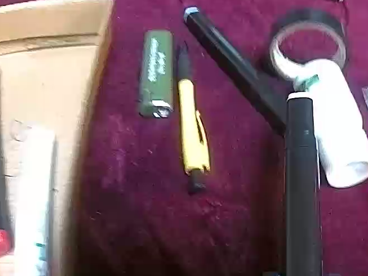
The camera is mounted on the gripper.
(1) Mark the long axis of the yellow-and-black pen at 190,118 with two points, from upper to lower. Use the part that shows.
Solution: 181,44 and 202,191
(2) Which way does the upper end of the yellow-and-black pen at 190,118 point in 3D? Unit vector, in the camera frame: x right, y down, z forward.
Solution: [-0.11, -0.76, 0.64]
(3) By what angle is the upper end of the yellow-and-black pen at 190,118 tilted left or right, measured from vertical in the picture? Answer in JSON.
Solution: {"direction": "left", "degrees": 8}
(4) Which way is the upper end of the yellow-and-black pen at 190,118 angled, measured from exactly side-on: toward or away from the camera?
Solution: Away.
